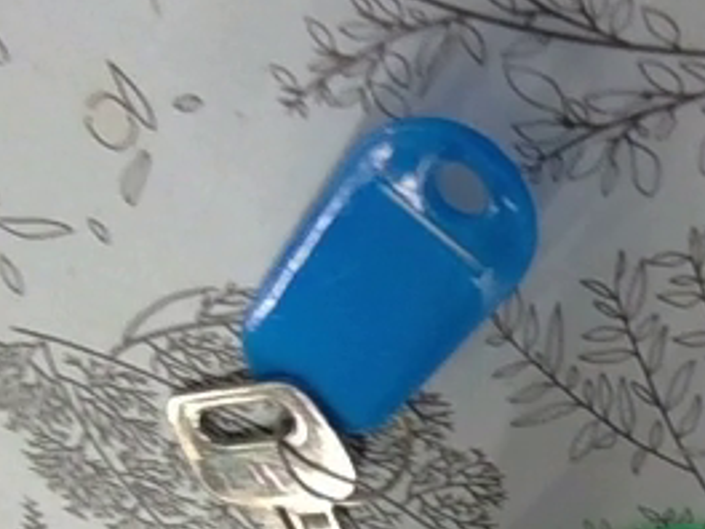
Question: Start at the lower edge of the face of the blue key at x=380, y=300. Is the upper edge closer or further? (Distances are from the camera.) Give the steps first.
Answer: Normal (right, down, forward): x=-0.37, y=0.41, z=-0.83
Result: Closer.

